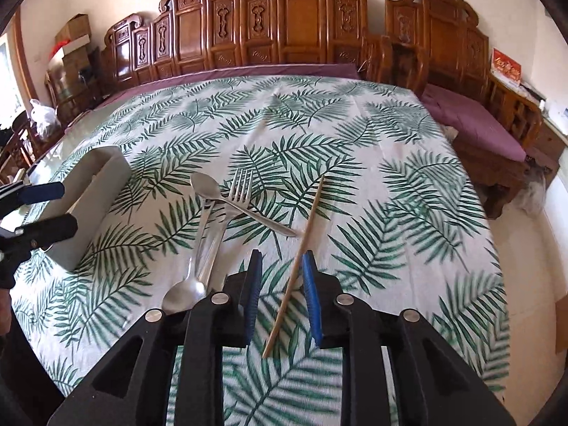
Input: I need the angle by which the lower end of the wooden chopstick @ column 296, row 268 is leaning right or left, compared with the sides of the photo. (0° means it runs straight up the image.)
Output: 18 degrees left
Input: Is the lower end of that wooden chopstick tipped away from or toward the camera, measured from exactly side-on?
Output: toward the camera
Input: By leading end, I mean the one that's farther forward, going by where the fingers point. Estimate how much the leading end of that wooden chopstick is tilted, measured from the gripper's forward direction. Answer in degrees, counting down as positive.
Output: -37
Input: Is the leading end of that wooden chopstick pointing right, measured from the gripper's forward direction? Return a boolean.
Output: true
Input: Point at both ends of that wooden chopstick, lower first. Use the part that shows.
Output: column 265, row 358 and column 323, row 174
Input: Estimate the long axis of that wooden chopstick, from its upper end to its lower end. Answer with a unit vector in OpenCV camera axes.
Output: x=-0.30, y=0.77, z=-0.56
